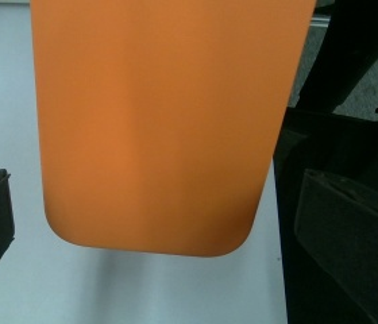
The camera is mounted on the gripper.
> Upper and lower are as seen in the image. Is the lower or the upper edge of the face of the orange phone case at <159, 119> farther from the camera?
lower
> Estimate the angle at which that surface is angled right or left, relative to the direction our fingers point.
left by 4°
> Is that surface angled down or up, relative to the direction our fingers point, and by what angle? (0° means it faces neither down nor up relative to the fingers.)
down by 6°
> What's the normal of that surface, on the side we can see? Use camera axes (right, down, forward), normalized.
x=0.13, y=0.40, z=-0.90
